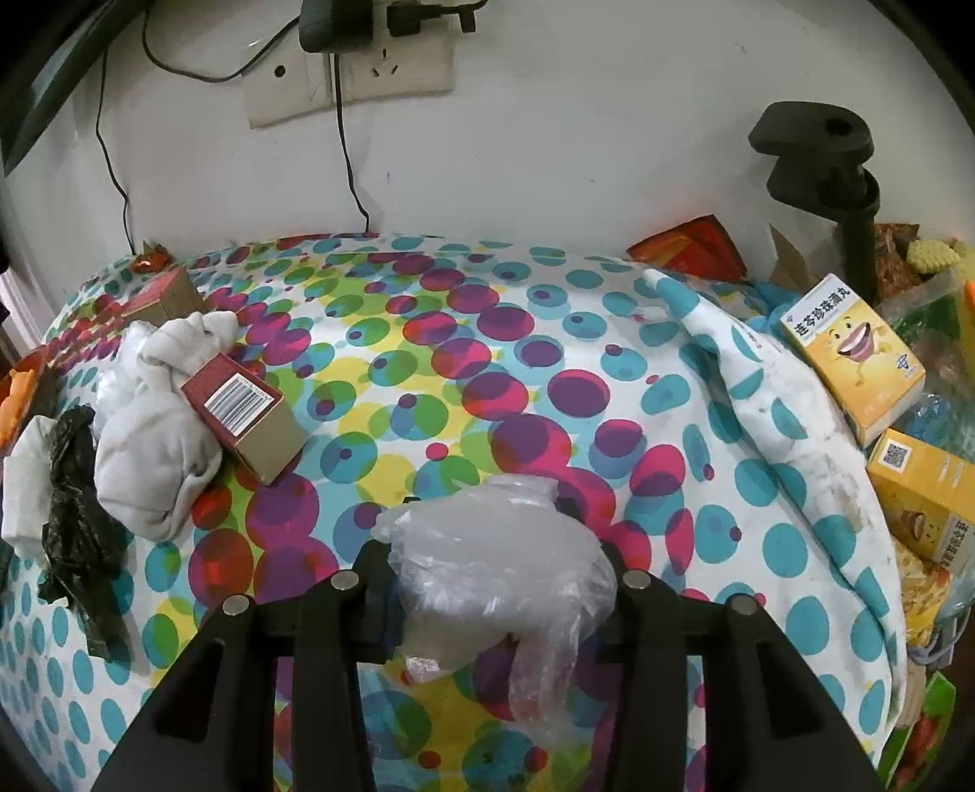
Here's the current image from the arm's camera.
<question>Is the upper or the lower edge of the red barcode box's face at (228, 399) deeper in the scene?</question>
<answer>The upper edge</answer>
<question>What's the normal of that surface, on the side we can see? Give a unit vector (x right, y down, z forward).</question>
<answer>[0.00, -0.66, -0.75]</answer>
